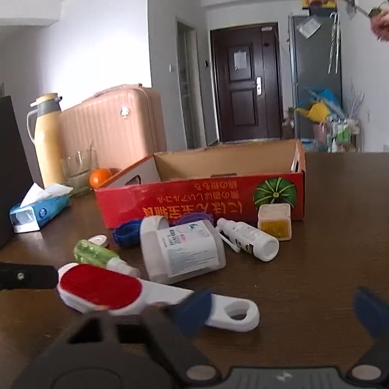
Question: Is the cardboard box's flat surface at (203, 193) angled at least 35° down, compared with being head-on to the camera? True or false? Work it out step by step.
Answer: Normal (right, down, forward): (-0.30, 0.39, -0.87)
Result: False

